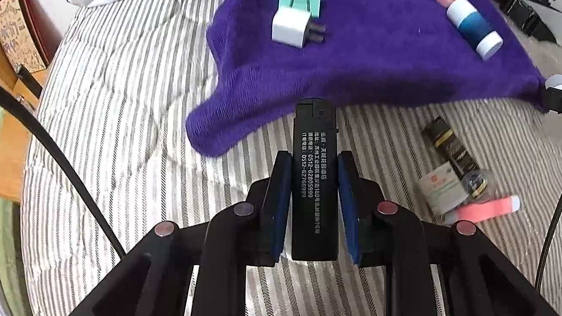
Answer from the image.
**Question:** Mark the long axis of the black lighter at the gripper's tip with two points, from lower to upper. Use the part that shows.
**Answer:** (313,261) and (315,98)

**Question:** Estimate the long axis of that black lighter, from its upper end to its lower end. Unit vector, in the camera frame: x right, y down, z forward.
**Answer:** (-0.05, 0.98, -0.20)

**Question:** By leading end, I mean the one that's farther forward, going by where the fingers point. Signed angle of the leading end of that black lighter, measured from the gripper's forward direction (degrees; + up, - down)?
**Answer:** 49

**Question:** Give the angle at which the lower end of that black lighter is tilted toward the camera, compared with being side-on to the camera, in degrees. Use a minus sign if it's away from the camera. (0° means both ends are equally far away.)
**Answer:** 7

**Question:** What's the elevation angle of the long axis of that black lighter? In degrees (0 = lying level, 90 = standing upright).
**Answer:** 8°

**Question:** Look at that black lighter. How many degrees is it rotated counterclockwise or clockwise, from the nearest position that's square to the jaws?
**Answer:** clockwise by 1°

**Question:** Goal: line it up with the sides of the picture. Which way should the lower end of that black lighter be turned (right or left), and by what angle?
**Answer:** turn it right by 1°

